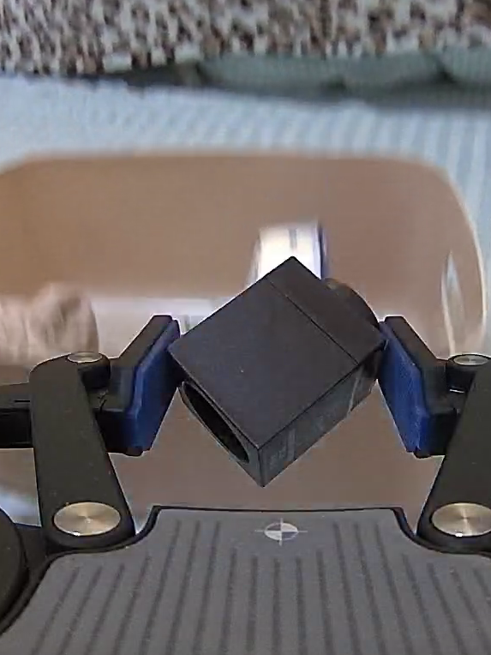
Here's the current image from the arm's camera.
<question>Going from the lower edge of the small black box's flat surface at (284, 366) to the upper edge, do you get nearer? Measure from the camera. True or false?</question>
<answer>false</answer>
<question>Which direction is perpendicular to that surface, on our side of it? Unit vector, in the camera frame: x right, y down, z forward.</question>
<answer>[-0.03, -0.39, -0.92]</answer>
